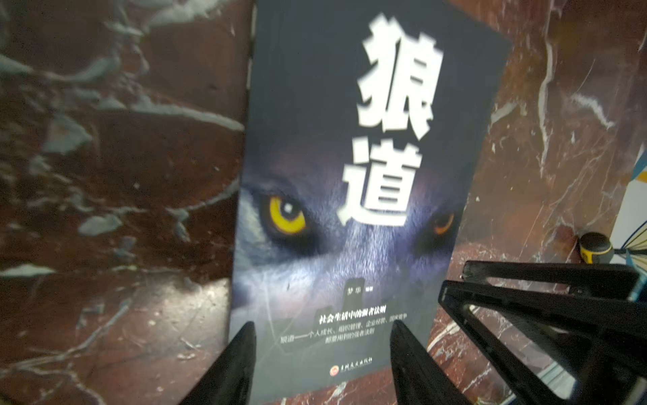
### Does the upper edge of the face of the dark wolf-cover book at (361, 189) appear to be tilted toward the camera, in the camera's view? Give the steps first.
Normal (right, down, forward): x=0.39, y=0.24, z=-0.89
Result: yes

